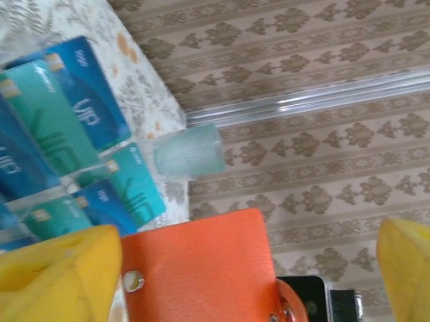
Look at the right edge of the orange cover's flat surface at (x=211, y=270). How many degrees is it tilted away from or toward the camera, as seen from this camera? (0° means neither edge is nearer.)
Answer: 39° away from the camera
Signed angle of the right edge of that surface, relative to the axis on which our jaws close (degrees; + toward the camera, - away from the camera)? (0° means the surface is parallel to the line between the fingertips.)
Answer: -44
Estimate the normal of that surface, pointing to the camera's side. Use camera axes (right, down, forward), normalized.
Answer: x=0.63, y=-0.25, z=-0.73
